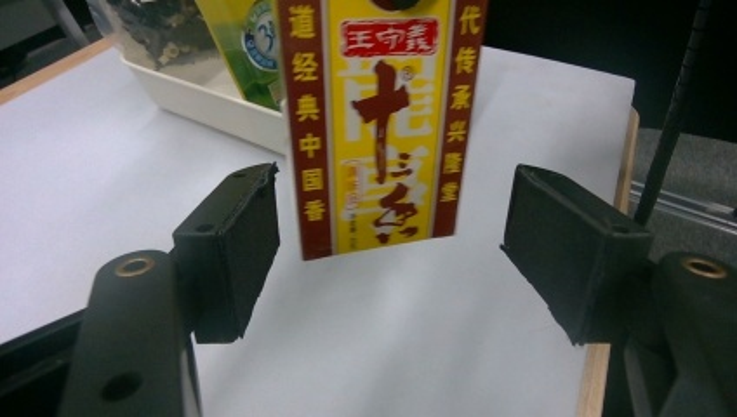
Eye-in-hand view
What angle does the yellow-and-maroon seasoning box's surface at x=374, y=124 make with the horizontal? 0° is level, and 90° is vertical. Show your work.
Normal (right, down, forward): (0.22, 0.49, -0.85)
Up: (-0.04, -0.63, -0.77)
Result: 70°

